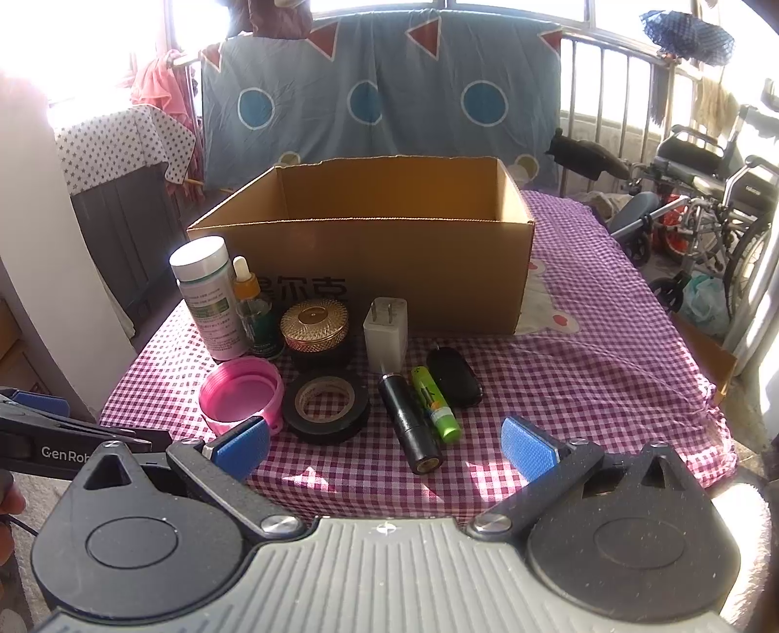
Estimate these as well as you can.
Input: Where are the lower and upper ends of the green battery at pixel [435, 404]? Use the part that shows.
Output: [455, 443] and [415, 366]
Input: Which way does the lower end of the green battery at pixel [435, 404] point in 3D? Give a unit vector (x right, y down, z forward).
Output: [0.31, 0.57, -0.76]
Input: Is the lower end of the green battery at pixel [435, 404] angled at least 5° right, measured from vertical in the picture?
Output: Yes.
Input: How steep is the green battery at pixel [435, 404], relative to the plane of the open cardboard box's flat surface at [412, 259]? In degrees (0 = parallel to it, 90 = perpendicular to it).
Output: 64°.
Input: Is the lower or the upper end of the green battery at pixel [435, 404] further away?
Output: Upper.
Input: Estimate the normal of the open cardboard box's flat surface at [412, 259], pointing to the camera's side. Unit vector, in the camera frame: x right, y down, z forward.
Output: [-0.15, 0.63, -0.76]
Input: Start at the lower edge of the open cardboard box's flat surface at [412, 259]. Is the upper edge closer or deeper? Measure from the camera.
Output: Closer.
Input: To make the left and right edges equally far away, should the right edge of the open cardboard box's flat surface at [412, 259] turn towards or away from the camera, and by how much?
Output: Turn it 6° away from the camera.
